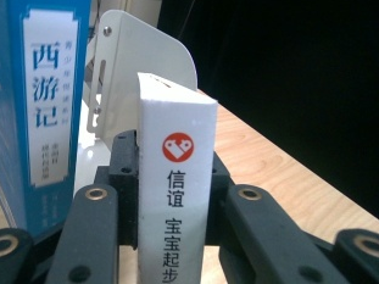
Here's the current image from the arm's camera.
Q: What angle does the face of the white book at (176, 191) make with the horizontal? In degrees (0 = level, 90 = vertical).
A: 71°
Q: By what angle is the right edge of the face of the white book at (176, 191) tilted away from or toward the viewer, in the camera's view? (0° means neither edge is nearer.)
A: 7° away
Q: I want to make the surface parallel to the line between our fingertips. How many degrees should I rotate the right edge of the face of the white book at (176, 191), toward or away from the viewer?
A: turn it 2° away from the viewer
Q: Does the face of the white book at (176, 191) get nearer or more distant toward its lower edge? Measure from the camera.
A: more distant
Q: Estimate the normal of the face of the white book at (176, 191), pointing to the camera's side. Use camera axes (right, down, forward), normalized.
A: (0.17, 0.30, -0.94)
